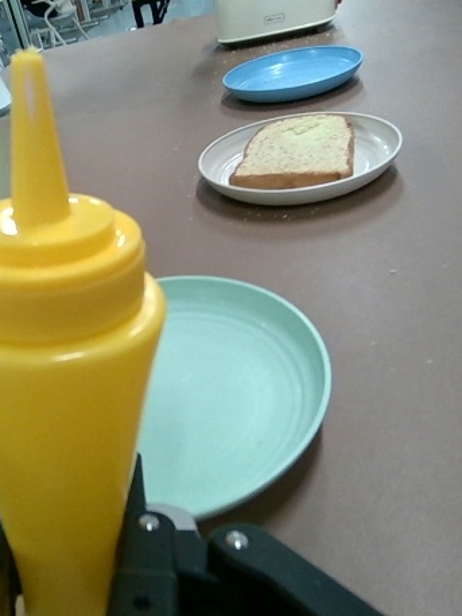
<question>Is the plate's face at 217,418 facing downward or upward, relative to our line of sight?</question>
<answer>Upward.</answer>
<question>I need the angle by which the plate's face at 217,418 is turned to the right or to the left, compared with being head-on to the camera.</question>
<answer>9 degrees to the left.</answer>
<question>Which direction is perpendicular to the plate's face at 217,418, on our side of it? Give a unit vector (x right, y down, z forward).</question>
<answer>x=-0.11, y=-0.80, z=-0.59</answer>
